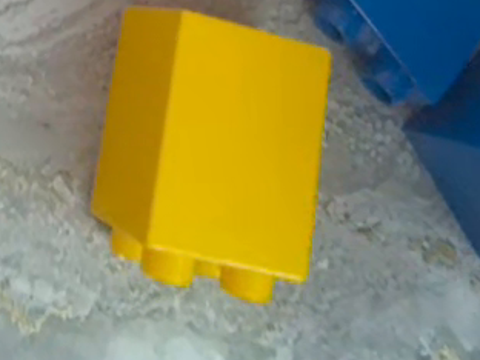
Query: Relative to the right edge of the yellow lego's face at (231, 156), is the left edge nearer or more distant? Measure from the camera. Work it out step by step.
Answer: Normal (right, down, forward): (0.44, 0.13, -0.89)
Result: Nearer.
